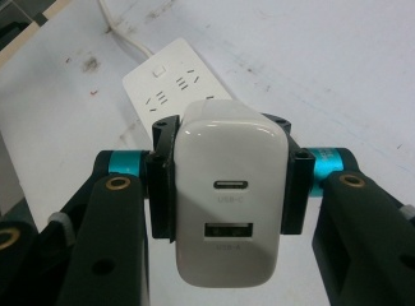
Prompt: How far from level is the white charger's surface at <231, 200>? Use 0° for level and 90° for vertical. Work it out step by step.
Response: Normal (right, down, forward): (0.01, 0.25, -0.97)
Up: (-0.31, -0.38, -0.87)
Result: 42 deg

